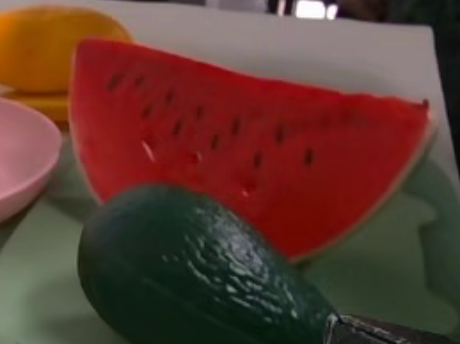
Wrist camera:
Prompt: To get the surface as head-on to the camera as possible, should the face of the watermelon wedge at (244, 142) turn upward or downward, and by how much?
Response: turn it downward by 8 degrees

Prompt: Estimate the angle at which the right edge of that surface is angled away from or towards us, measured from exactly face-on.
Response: towards us by 21 degrees

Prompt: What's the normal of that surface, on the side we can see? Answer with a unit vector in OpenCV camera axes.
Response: (-0.38, -0.09, -0.92)

